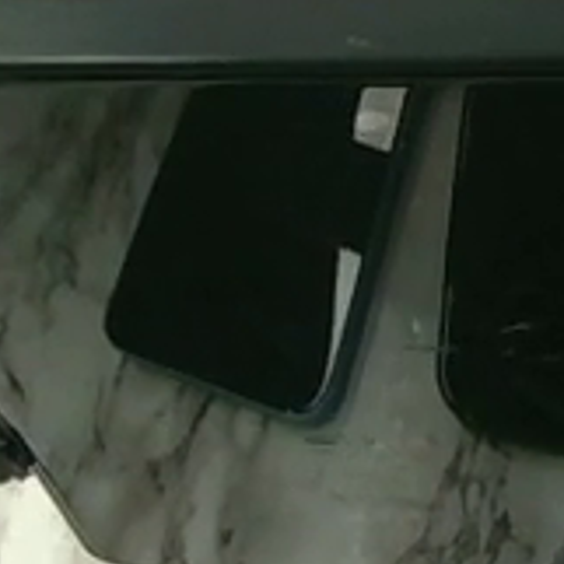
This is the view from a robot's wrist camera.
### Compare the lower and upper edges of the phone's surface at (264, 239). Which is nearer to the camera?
upper

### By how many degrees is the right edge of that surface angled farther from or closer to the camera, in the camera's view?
4° closer

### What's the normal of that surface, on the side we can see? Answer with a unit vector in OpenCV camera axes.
(-0.03, 0.86, -0.51)

